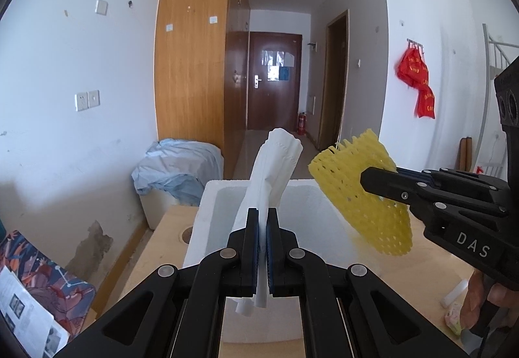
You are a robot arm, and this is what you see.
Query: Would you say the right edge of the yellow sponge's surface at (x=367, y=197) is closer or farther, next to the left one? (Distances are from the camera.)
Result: closer
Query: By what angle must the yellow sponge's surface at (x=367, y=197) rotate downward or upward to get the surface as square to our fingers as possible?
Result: turn it upward by 2°
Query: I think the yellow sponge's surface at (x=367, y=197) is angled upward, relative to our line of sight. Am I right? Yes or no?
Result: no
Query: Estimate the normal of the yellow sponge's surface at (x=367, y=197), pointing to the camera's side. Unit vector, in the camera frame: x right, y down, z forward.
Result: [-0.63, 0.29, -0.72]
